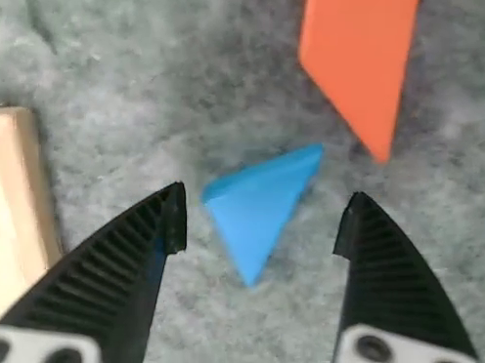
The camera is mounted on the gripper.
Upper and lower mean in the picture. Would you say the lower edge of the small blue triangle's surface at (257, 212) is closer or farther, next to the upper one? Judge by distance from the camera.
farther
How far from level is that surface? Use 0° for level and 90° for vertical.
8°
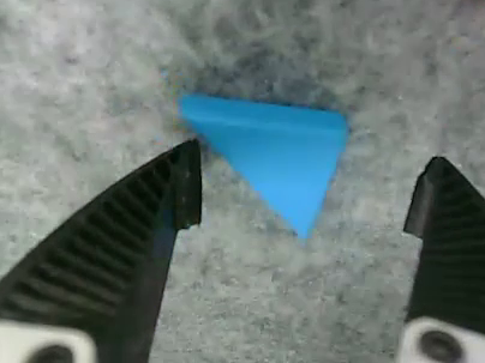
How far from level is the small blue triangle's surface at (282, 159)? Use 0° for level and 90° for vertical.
7°
